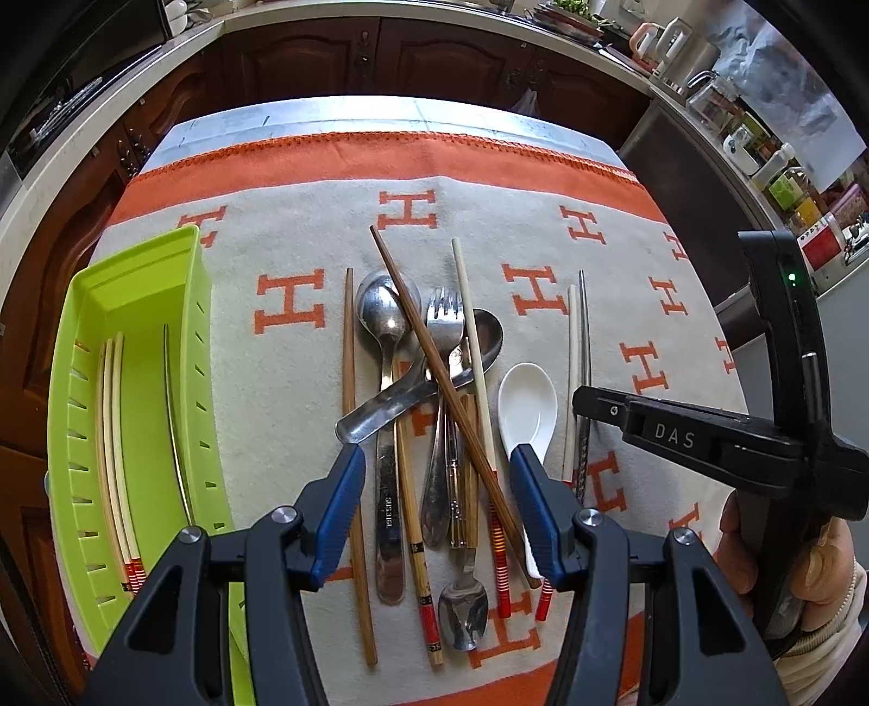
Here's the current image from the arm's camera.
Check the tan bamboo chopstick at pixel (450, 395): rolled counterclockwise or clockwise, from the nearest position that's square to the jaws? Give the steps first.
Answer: Ends: upper (371, 225); lower (527, 565)
Axis, lower to upper (right, down, forward): x=-0.41, y=-0.88, z=0.23
Fingers: x=-0.02, y=-0.22, z=0.98
Result: CCW
